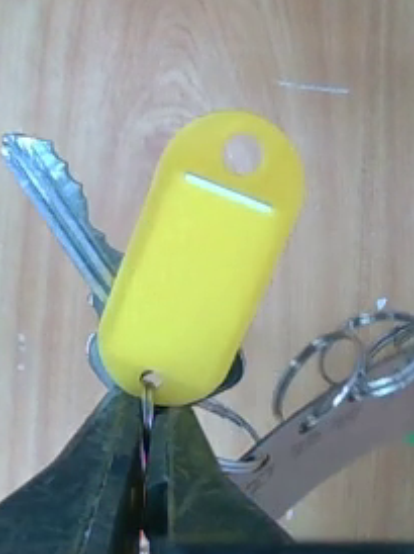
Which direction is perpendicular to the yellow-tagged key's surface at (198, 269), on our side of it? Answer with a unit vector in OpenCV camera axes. [-0.09, 0.28, -0.95]
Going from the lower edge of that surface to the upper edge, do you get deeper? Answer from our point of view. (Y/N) N
